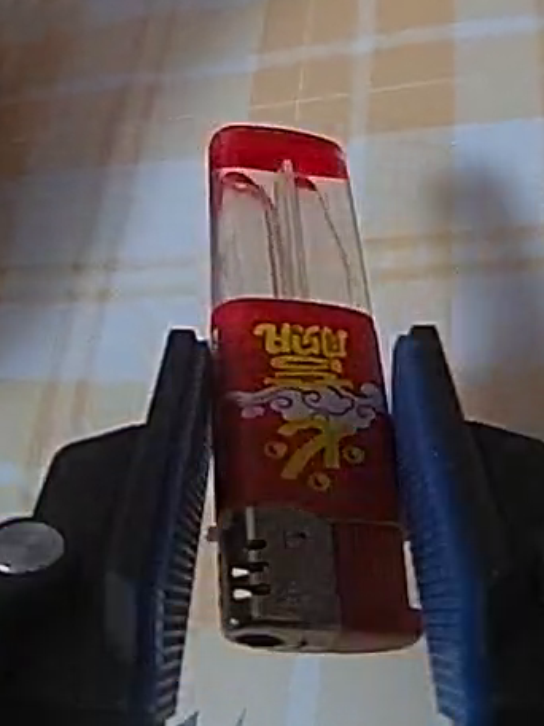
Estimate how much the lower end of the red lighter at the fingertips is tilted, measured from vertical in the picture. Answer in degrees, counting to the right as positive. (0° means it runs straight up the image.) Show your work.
Ends: lower (323,657); upper (276,121)
Result: 5
